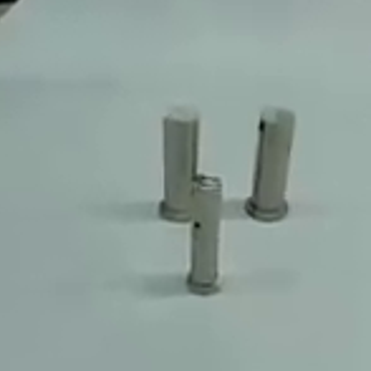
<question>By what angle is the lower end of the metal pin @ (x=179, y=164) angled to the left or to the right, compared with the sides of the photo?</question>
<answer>to the left by 3 deg</answer>
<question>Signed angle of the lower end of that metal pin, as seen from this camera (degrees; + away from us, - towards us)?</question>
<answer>32</answer>
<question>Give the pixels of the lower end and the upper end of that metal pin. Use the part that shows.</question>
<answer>(x=176, y=220) and (x=182, y=109)</answer>
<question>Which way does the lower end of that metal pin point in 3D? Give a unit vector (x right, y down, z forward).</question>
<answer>[-0.04, 0.83, 0.55]</answer>
